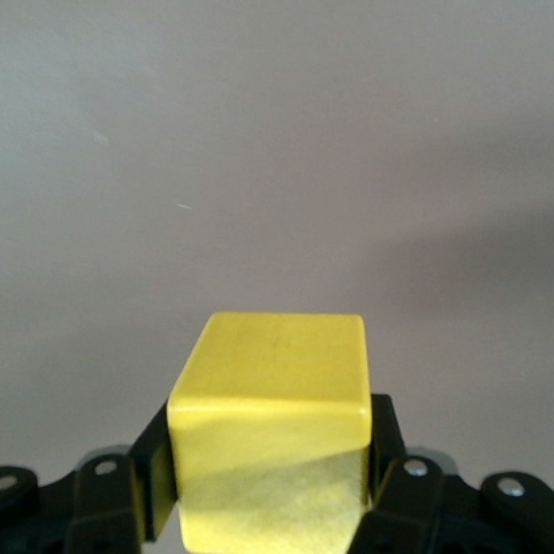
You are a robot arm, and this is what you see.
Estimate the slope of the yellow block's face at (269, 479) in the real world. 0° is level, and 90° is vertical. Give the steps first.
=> Normal (right, down, forward): (-0.15, 0.33, -0.93)
Up: (-0.05, 0.33, -0.94)
Result: 6 degrees.
